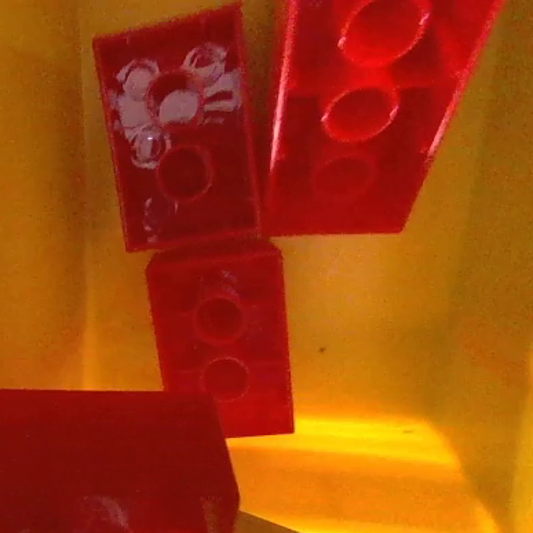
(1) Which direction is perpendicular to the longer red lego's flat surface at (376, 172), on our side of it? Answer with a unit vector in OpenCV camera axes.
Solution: [0.01, 0.71, -0.70]
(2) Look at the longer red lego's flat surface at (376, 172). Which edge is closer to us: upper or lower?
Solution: the upper edge
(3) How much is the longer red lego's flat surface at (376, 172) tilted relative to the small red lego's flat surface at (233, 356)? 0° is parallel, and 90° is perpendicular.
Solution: 35°
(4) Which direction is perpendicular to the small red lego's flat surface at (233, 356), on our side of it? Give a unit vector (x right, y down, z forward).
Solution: [0.18, 0.20, -0.96]
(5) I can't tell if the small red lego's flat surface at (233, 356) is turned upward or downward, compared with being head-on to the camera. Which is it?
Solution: downward
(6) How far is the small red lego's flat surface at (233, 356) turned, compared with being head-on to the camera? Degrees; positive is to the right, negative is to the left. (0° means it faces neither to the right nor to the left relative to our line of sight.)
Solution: 8
